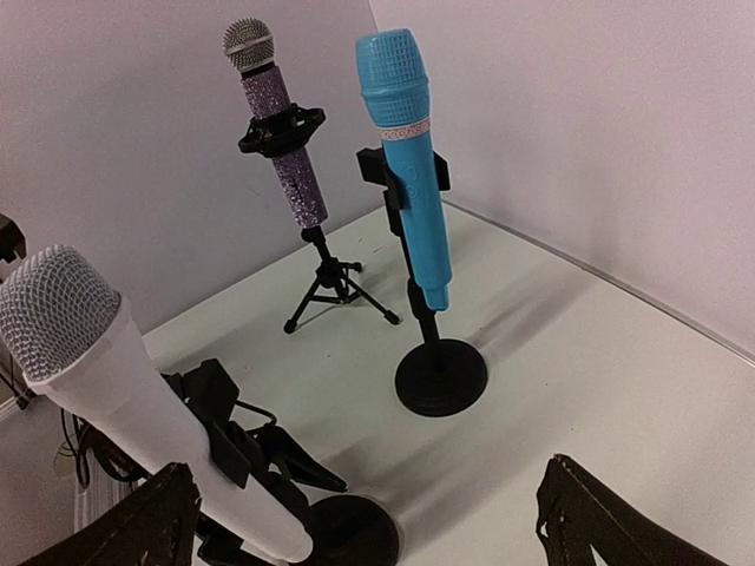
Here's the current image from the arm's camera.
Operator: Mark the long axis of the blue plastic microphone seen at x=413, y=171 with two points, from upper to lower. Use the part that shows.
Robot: x=379, y=33 and x=442, y=310
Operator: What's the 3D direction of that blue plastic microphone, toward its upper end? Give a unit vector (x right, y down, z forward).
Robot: x=-0.24, y=-0.75, z=-0.61
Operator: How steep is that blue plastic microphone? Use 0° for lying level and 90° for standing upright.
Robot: 86 deg.
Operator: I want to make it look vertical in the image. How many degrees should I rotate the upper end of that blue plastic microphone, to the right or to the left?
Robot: Turn it 13 deg to the right.
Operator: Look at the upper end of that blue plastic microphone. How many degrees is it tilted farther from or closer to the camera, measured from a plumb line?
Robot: 4 deg closer to the camera.
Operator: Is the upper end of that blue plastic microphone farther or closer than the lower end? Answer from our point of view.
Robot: Closer.
